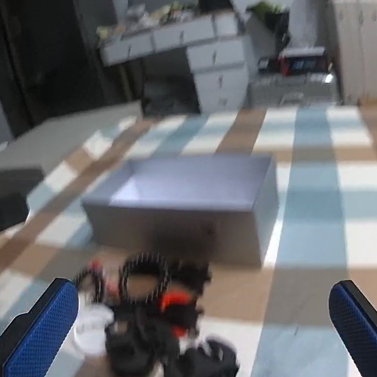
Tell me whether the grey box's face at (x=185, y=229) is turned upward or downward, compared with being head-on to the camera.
downward
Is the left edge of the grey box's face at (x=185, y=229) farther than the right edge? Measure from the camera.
yep
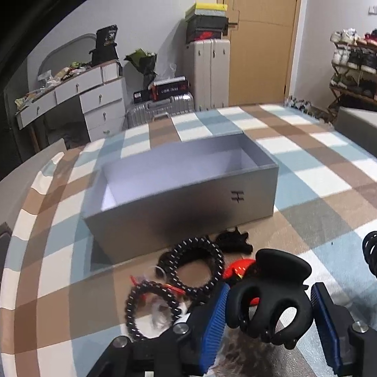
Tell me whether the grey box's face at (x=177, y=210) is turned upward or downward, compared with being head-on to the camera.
downward
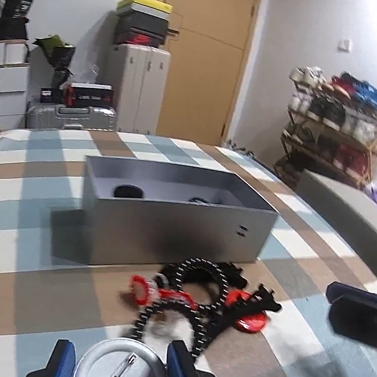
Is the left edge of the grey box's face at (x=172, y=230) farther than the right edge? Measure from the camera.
nope
